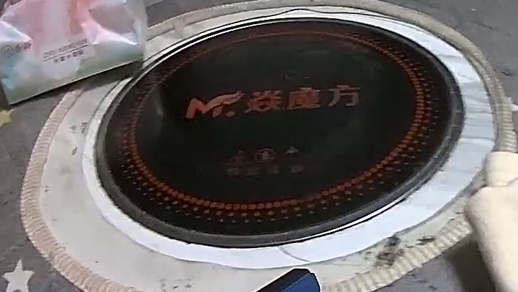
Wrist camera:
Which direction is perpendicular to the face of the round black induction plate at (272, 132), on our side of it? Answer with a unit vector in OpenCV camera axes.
[-0.16, -0.78, -0.60]
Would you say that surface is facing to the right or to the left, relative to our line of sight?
left
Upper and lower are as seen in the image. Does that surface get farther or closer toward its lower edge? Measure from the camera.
closer
